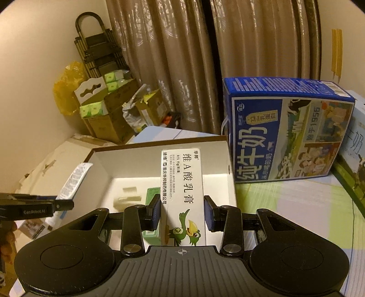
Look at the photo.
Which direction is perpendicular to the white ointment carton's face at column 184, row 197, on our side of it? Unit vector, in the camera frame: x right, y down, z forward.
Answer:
x=-0.05, y=-0.52, z=-0.85
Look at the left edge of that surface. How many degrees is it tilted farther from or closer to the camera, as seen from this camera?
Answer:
farther by 2°
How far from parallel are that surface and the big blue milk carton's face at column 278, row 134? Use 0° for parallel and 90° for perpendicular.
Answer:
71°
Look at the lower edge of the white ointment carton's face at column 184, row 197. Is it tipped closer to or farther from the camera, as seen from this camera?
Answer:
closer
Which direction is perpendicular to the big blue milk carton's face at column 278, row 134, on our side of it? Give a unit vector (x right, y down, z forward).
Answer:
x=-0.13, y=0.64, z=-0.76
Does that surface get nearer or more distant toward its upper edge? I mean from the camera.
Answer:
nearer
